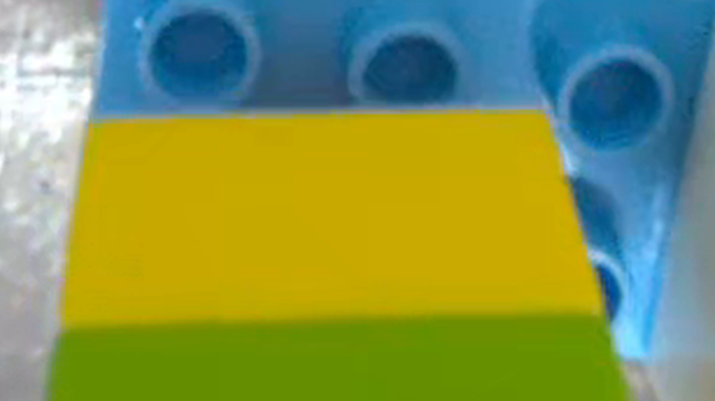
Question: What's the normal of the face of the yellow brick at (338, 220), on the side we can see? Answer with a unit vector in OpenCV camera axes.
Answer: (-0.01, -0.79, -0.62)

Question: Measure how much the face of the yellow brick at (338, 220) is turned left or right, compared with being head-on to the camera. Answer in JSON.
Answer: {"direction": "left", "degrees": 1}

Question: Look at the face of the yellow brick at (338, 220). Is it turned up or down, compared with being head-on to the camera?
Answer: up

